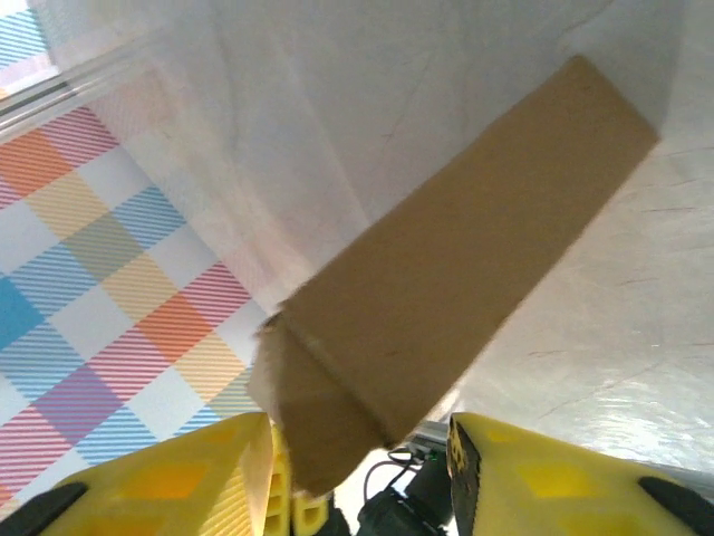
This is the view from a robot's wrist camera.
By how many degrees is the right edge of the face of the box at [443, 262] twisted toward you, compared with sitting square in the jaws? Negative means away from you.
-13
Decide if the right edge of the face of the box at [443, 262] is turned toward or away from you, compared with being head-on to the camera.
away
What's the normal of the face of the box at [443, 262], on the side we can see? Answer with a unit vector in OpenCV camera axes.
[0.22, -0.27, -0.94]
